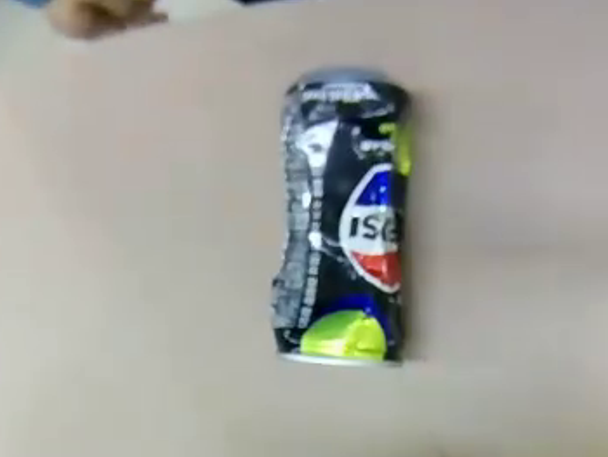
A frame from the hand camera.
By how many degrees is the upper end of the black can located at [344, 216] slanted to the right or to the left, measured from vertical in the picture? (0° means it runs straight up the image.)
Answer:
Right by 2°
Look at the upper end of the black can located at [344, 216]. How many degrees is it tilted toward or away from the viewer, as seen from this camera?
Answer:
Away by 6°
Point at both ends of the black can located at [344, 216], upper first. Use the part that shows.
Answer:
[347, 70] and [337, 362]
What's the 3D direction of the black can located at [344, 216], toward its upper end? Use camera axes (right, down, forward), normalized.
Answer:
(0.04, -1.00, 0.08)
